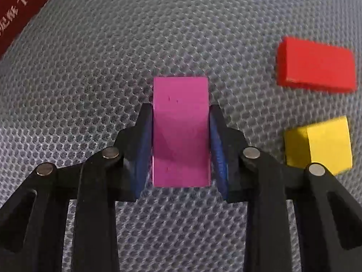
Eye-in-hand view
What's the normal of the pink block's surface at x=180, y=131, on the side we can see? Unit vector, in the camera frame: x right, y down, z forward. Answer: x=-0.07, y=0.03, z=-1.00
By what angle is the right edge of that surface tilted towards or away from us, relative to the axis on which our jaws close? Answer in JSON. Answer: {"direction": "towards", "degrees": 4}
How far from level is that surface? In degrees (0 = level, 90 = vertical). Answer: 5°
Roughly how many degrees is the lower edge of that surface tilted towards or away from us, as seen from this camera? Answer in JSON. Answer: {"direction": "away", "degrees": 1}
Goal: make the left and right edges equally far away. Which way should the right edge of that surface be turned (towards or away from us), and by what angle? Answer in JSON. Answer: {"turn": "away", "degrees": 4}
